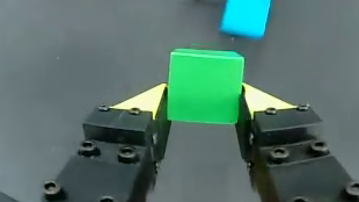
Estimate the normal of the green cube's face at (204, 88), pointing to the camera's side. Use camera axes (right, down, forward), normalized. (-0.10, 0.25, -0.96)
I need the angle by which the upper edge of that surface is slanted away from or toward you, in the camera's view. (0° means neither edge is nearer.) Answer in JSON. {"direction": "toward", "degrees": 11}
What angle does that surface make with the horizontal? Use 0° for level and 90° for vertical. 3 degrees
